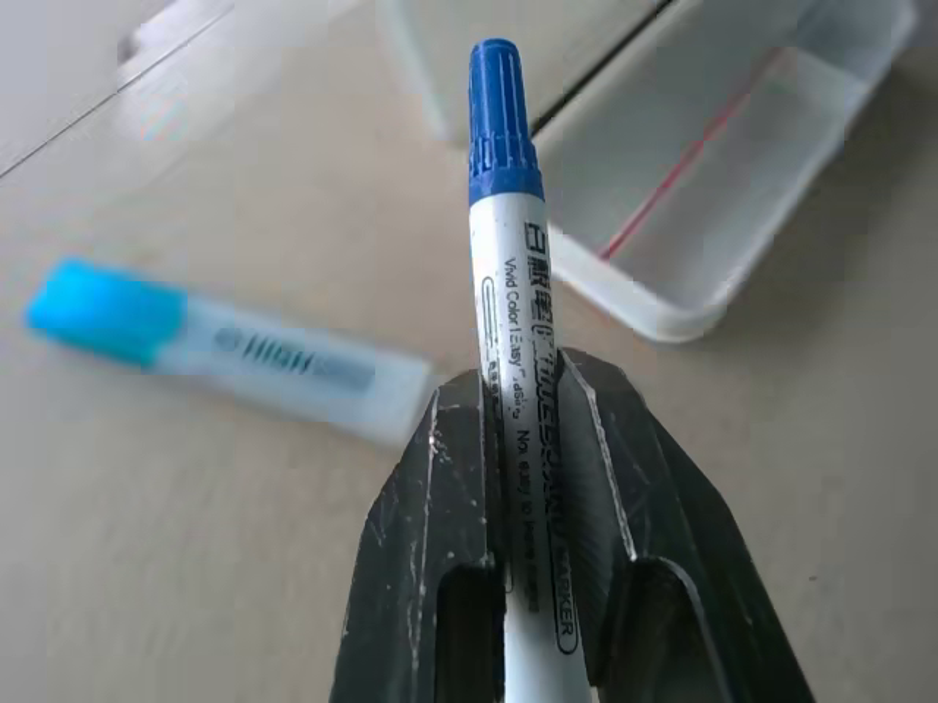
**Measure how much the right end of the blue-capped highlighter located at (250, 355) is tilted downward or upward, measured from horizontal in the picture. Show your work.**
Ends: right (424, 411); left (37, 286)
Result: 18 degrees down.

